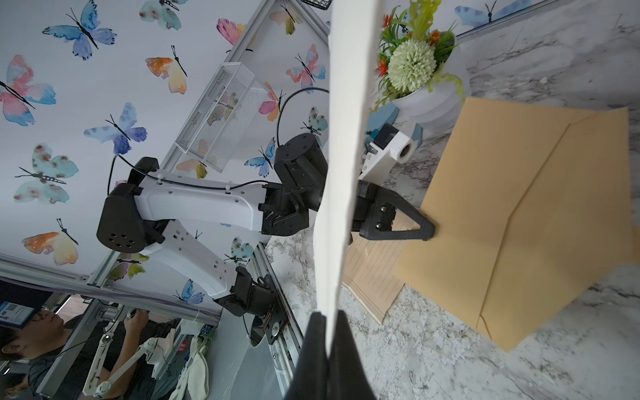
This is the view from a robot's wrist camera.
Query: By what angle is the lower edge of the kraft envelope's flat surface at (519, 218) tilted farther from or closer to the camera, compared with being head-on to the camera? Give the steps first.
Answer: Normal (right, down, forward): x=-0.72, y=-0.15, z=-0.68
Result: Closer by 5 degrees.
